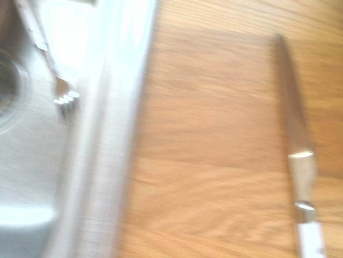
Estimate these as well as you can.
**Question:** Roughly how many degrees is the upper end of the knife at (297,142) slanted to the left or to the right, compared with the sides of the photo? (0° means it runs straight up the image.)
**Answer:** left by 8°

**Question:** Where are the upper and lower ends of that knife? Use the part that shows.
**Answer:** (282,34) and (312,257)

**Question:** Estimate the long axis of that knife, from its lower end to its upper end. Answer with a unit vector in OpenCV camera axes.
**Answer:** x=-0.10, y=-0.99, z=0.07

